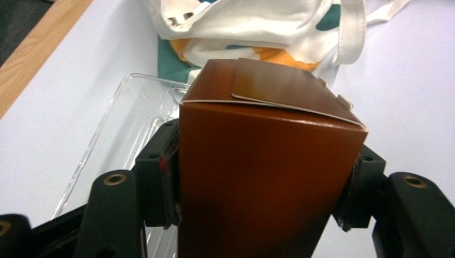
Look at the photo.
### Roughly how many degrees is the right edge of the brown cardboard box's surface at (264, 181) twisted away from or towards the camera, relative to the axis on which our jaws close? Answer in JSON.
{"direction": "towards", "degrees": 3}

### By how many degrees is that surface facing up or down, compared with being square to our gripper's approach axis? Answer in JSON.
{"direction": "down", "degrees": 7}

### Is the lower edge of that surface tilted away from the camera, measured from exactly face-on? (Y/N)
Y

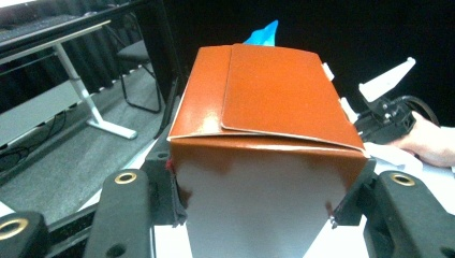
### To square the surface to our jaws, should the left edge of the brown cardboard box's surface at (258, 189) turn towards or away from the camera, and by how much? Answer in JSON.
{"turn": "towards", "degrees": 3}

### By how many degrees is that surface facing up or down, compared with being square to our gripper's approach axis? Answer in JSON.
{"direction": "down", "degrees": 20}

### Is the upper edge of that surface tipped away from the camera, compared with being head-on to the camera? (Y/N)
N

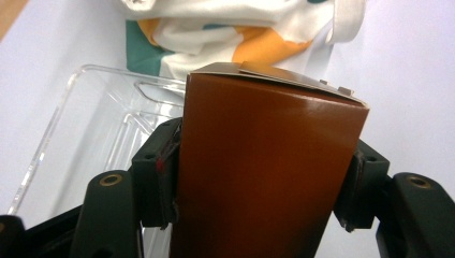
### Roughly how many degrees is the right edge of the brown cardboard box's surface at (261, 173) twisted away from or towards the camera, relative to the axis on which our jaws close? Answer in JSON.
{"direction": "towards", "degrees": 3}

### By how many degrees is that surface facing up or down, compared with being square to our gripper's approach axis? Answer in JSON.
{"direction": "down", "degrees": 1}

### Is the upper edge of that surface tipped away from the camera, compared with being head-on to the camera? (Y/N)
N

